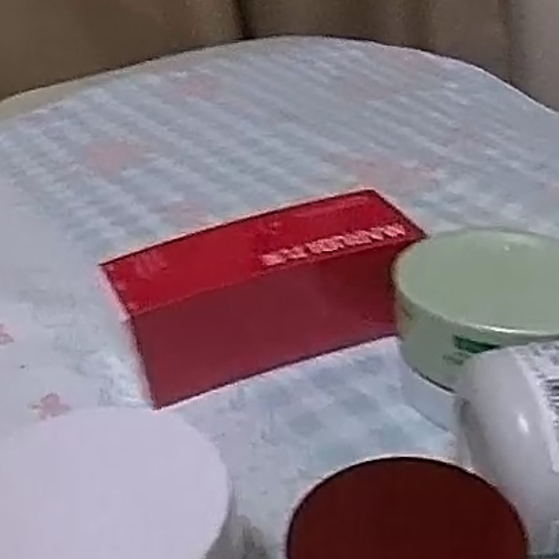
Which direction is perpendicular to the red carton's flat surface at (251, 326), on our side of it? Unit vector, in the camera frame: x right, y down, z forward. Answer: (0.36, 0.40, -0.84)
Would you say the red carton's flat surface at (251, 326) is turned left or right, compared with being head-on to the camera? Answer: right
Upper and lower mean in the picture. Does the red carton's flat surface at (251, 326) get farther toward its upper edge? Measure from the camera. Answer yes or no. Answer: no
